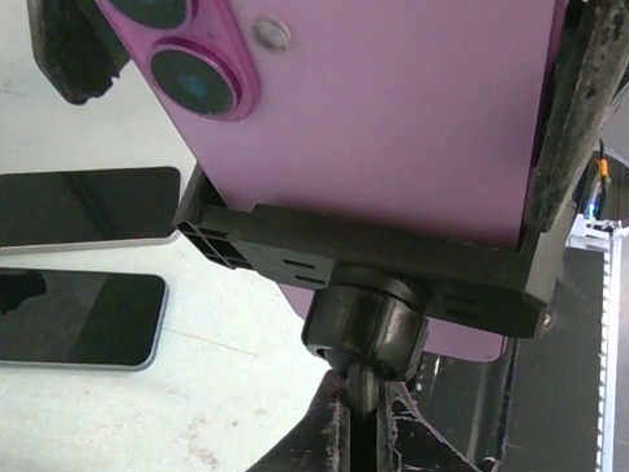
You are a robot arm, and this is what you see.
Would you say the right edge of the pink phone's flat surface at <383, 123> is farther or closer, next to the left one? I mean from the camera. closer
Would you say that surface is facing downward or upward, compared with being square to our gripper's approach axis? down
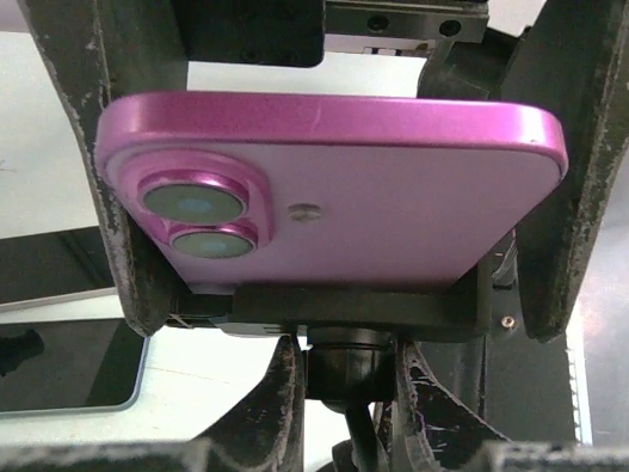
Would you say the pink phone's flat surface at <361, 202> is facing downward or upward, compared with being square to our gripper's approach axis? down
